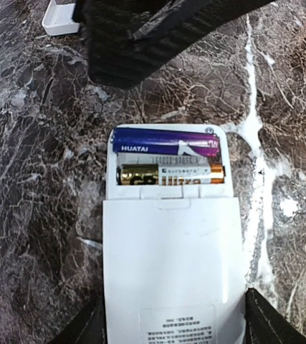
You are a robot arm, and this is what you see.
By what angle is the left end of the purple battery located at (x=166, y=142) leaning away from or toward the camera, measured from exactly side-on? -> Toward by 3 degrees
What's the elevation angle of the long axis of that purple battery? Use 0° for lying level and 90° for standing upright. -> 1 degree
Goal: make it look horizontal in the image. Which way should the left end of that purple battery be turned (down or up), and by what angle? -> Turn it down by 4 degrees
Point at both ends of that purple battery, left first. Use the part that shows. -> (x=112, y=139) and (x=220, y=146)
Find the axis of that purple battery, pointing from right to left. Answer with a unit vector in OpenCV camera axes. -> [-1.00, -0.06, 0.00]
